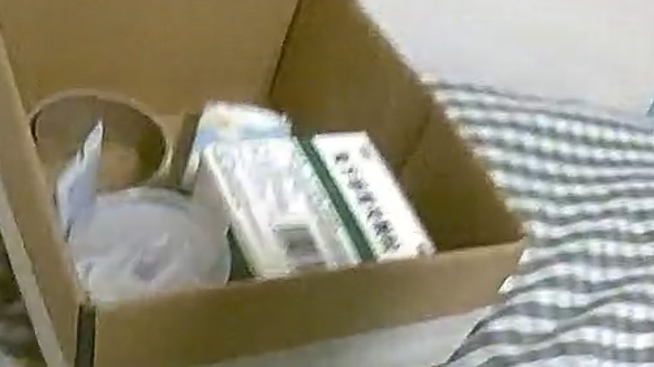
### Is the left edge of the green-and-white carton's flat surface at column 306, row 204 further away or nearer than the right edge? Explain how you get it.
Normal (right, down, forward): x=0.29, y=-0.68, z=-0.67
Result: nearer

